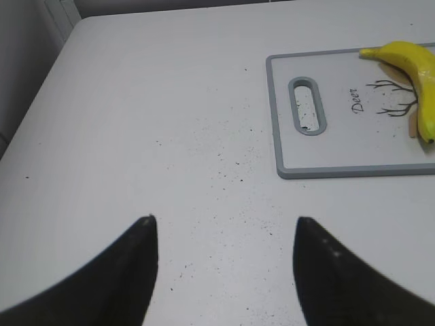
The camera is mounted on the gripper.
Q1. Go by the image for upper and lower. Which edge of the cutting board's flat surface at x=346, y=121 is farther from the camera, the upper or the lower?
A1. Upper.

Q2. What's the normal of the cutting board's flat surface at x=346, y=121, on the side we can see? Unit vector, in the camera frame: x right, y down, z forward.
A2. (-0.12, -0.59, -0.80)

